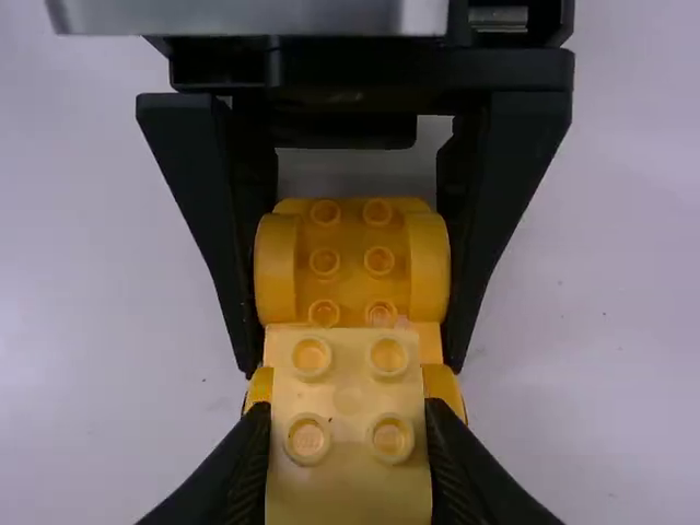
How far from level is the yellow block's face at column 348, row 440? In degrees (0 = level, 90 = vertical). 5 degrees
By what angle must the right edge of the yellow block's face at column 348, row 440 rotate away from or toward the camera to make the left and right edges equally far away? turn it 2 degrees away from the camera
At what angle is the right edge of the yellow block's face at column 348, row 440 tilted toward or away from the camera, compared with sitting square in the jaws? 0 degrees
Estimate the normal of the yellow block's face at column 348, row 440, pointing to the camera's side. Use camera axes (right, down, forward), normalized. [-0.02, -0.47, -0.88]
